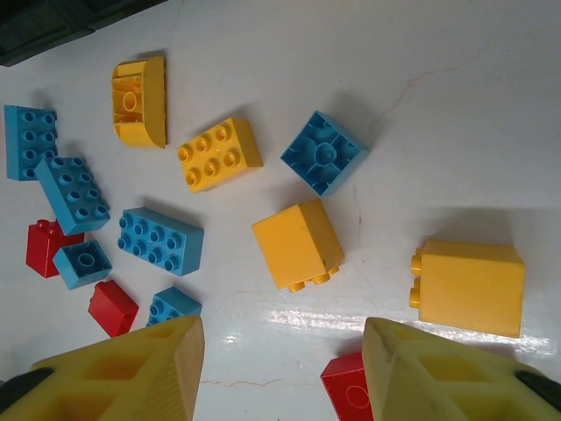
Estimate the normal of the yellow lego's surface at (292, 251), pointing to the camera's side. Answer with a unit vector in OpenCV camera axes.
x=-0.45, y=0.13, z=-0.88
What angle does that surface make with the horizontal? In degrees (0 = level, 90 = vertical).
1 degree
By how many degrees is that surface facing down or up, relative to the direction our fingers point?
18 degrees up
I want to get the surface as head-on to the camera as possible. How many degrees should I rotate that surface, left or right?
turn it 26 degrees right
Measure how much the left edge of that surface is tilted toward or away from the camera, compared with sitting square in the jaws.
27 degrees away
